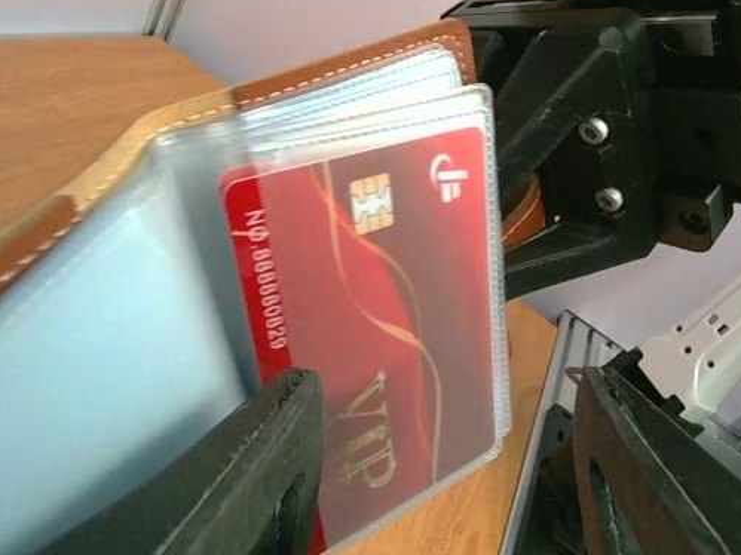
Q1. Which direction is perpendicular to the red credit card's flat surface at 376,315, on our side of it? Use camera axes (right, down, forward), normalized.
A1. x=0.44, y=0.36, z=-0.82

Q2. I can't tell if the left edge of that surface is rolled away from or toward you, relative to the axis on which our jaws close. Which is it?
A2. Toward

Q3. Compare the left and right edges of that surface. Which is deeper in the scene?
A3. Right

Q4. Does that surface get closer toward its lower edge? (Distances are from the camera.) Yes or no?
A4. No

